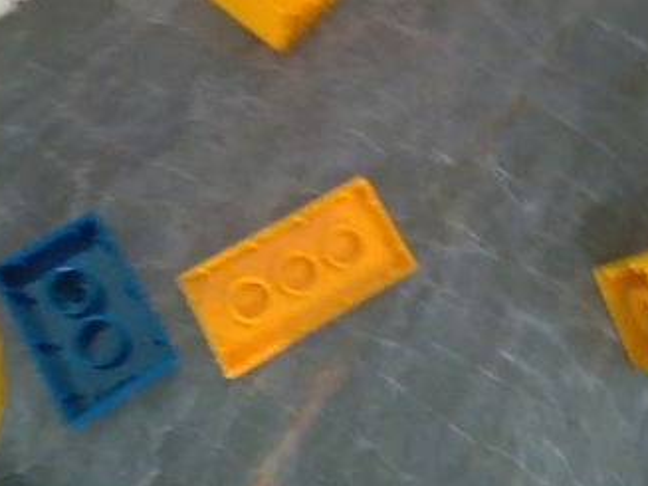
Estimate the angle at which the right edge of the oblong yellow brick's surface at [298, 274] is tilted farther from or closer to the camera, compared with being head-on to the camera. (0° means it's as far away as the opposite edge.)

Farther from the camera by 5°.

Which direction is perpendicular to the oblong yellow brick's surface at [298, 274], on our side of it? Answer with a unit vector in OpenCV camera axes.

x=0.12, y=-0.12, z=-0.99

